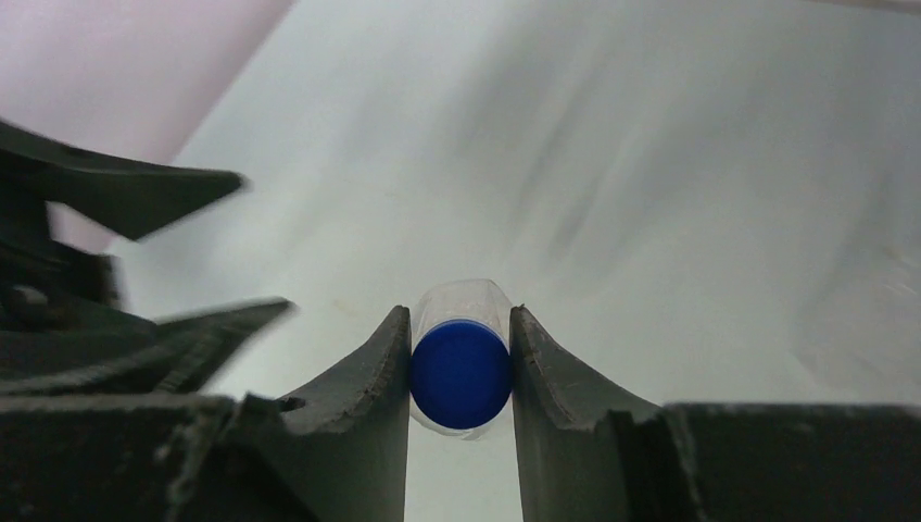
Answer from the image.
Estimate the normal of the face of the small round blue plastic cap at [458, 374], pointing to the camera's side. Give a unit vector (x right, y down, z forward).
x=-0.01, y=-0.03, z=-1.00
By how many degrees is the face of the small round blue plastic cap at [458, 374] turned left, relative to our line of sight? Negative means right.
1
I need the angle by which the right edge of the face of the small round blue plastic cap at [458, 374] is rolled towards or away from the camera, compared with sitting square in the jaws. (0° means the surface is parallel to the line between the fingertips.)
1 deg away.
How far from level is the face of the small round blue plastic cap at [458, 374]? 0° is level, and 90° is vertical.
26 deg.
